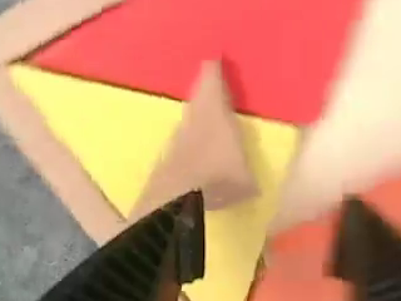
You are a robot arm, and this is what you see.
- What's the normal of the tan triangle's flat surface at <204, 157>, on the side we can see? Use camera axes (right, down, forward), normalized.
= (-0.08, 0.41, -0.91)
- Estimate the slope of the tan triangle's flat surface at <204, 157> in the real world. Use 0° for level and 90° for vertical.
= 8 degrees
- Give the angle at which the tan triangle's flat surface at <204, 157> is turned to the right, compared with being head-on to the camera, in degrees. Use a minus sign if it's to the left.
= -5
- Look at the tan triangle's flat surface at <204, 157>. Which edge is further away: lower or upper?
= the lower edge
